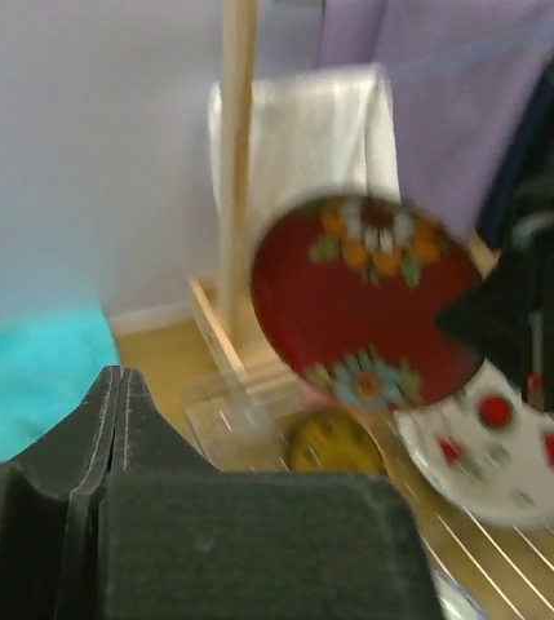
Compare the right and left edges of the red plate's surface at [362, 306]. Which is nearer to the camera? The right edge
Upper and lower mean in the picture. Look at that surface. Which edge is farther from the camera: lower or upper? The lower edge
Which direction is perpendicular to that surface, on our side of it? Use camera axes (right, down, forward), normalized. [-0.48, 0.45, -0.75]
